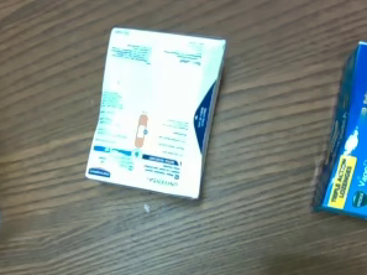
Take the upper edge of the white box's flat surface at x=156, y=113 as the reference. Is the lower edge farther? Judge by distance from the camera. no
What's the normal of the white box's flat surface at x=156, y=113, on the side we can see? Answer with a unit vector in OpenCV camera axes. [-0.02, -0.21, -0.98]
